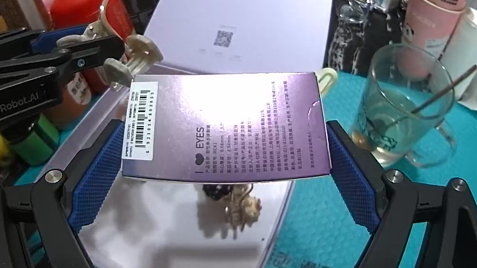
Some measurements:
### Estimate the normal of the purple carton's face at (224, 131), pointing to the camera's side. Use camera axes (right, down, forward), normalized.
x=0.01, y=-0.25, z=-0.97

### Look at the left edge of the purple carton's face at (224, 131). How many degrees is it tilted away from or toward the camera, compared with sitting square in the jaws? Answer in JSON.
{"direction": "away", "degrees": 2}

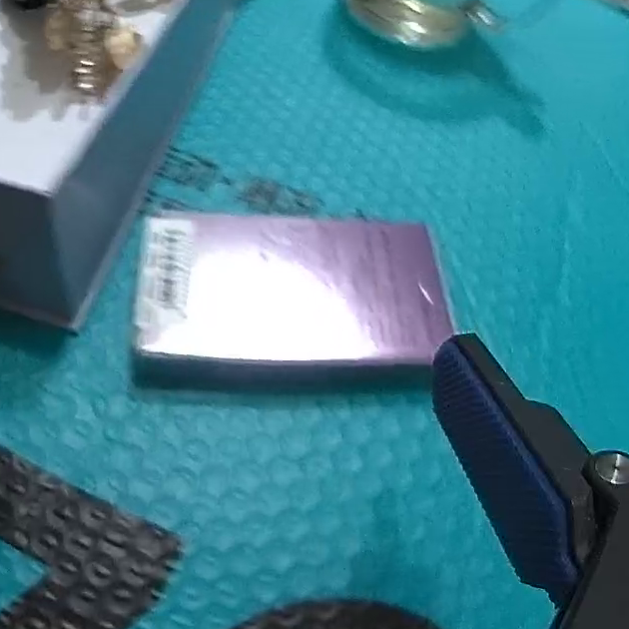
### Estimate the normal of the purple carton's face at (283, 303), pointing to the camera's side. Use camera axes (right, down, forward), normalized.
x=0.18, y=-0.50, z=-0.85

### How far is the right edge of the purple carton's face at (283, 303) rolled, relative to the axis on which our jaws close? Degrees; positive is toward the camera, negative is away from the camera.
-2

